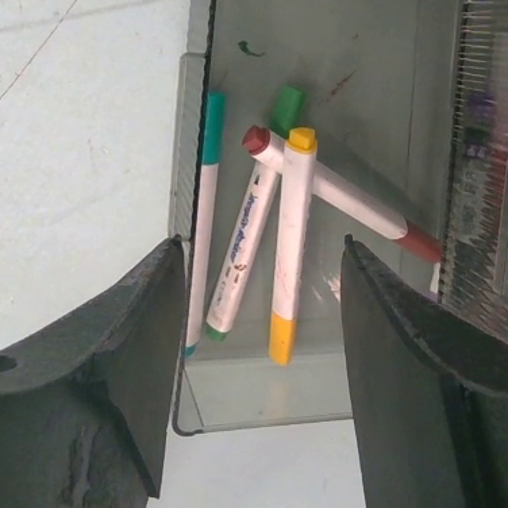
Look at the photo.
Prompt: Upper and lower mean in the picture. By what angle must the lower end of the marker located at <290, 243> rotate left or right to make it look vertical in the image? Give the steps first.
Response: Ends: lower <277, 363>; upper <303, 127>
Result: Turn it 6° right

